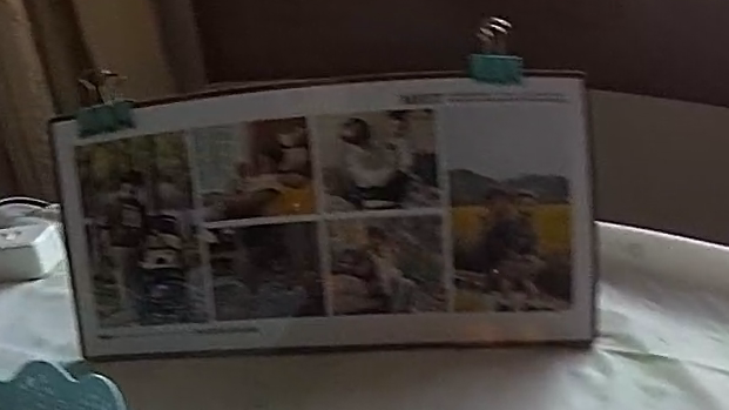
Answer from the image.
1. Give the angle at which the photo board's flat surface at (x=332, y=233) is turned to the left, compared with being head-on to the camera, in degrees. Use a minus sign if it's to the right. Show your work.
Normal (right, down, forward): [-0.03, 0.06, -1.00]
Result: 4
